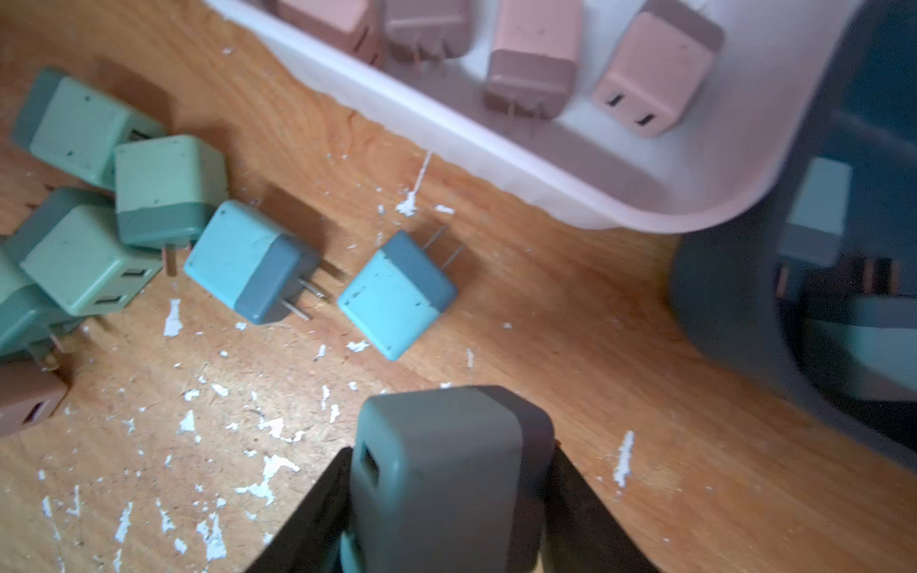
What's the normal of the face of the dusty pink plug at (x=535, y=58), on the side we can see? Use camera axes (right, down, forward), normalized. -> x=0.03, y=0.04, z=-1.00
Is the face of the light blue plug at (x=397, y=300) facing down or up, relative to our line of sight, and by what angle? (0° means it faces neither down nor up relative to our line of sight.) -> Down by 3°
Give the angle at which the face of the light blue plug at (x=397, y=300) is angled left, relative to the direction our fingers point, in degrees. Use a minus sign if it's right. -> 1
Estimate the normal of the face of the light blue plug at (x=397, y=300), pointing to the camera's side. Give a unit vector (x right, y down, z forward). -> x=0.01, y=0.02, z=-1.00
